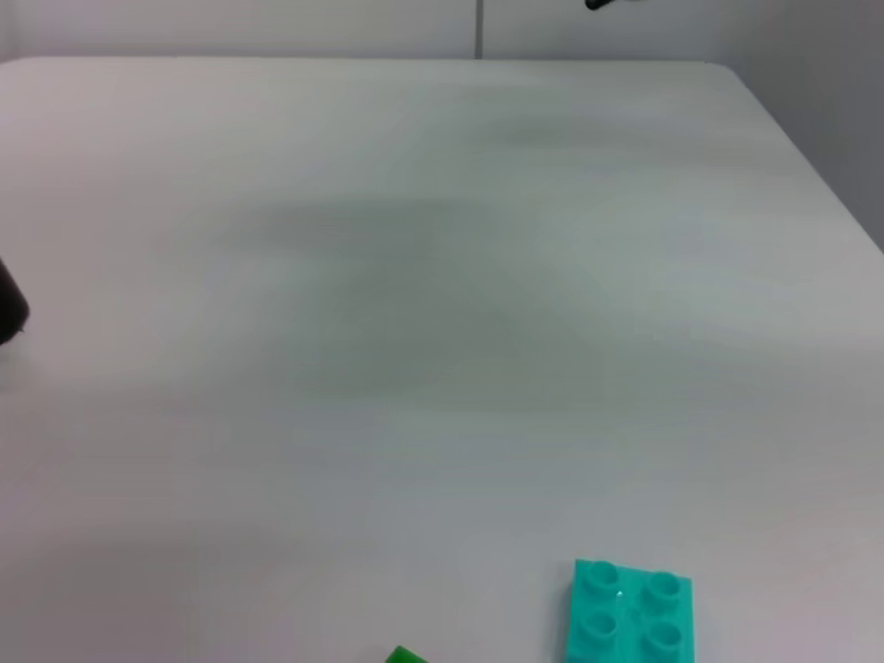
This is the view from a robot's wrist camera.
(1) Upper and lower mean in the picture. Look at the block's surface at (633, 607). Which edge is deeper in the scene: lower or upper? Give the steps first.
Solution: Normal (right, down, forward): [-0.02, -0.81, -0.59]
Result: Upper.
